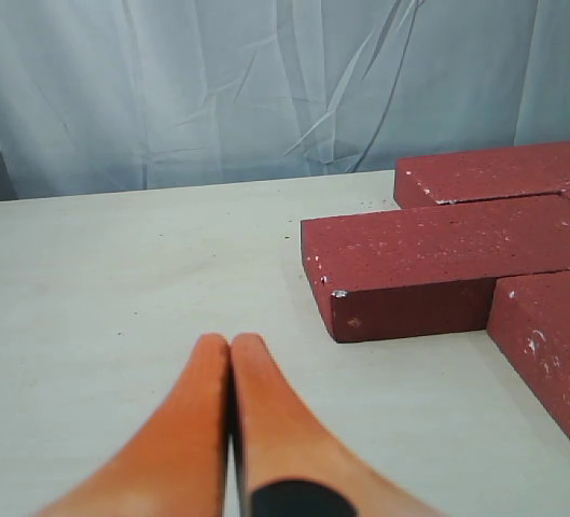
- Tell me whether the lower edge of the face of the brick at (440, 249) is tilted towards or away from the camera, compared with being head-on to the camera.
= Towards.
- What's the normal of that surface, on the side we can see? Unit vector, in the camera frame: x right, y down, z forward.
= [-0.05, -0.86, -0.52]
